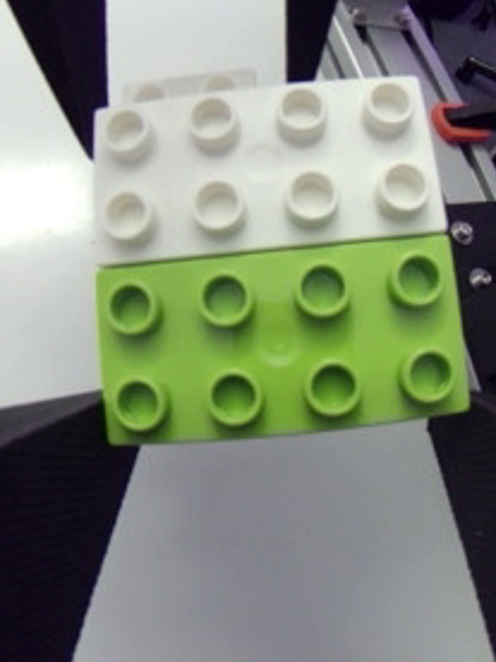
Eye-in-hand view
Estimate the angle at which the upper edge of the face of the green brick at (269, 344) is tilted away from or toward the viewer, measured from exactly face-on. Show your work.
Normal (right, down, forward): (-0.08, -0.05, -1.00)
Result: 2 degrees away from the viewer
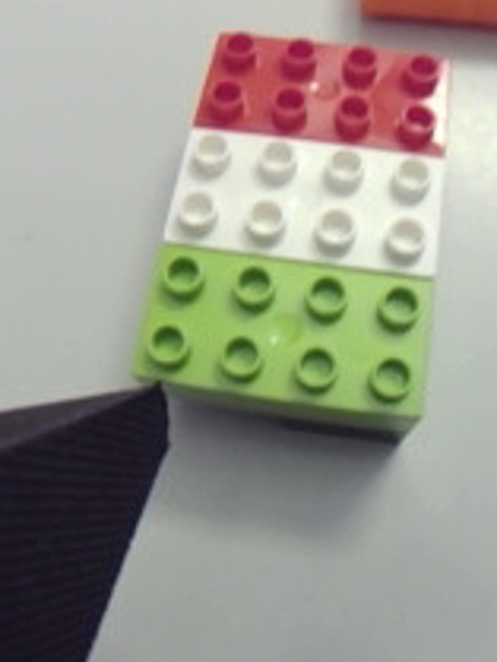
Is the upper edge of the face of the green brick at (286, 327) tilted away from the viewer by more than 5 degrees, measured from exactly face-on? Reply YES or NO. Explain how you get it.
Normal (right, down, forward): (-0.06, -0.26, -0.96)
Result: YES
